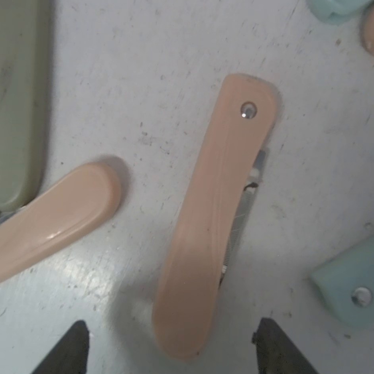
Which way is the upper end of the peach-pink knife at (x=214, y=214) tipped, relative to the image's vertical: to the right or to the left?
Right.
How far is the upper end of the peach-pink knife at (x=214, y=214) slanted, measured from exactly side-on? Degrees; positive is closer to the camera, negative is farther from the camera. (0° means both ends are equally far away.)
0
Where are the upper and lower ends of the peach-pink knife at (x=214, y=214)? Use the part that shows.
(x=258, y=77) and (x=169, y=355)
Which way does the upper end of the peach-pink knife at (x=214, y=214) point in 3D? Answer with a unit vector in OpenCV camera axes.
[0.33, -0.94, 0.06]
